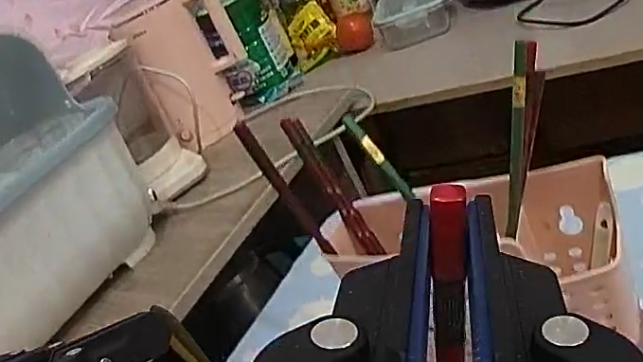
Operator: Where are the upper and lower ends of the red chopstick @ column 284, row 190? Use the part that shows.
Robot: column 236, row 123 and column 333, row 256
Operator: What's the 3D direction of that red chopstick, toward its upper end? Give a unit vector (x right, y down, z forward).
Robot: [-0.50, -0.72, -0.48]
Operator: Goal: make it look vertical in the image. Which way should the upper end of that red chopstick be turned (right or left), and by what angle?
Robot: turn it 36° right
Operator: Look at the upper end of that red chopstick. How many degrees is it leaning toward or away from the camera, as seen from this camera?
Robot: 28° toward
